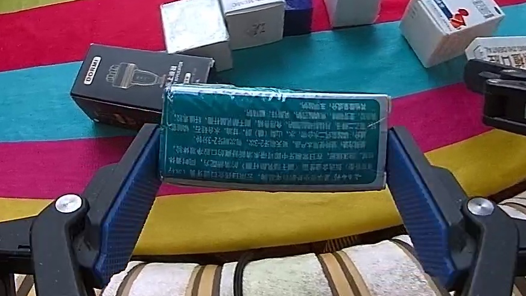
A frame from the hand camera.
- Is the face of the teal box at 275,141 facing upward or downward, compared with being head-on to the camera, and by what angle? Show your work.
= Normal (right, down, forward): [0.03, 0.11, -0.99]
Result: 5 deg down
